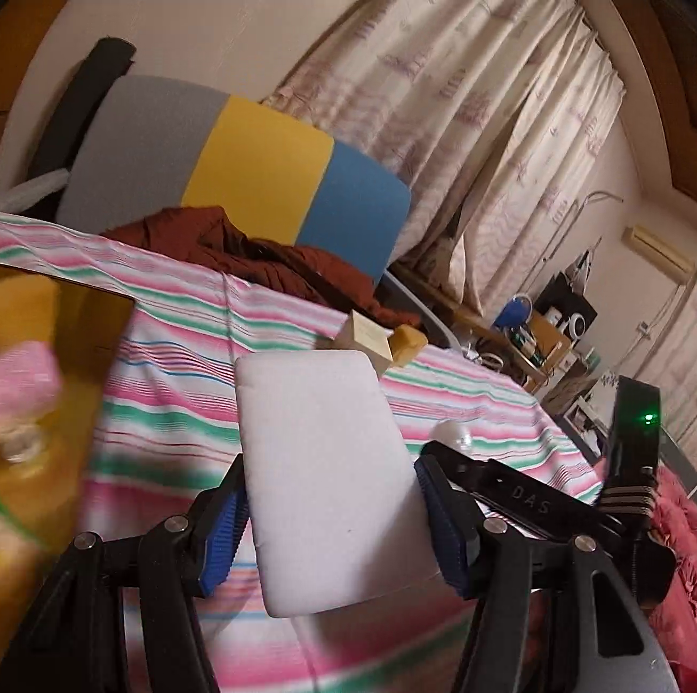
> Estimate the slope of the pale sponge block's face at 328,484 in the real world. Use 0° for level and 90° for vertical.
24 degrees.
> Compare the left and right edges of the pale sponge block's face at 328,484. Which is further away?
The right edge.
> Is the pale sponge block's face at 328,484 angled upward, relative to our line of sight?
Yep.
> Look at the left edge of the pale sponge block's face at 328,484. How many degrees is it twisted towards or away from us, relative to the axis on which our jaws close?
Towards us by 9 degrees.
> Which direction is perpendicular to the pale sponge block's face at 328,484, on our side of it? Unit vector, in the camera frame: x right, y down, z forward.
x=0.20, y=-0.69, z=-0.70
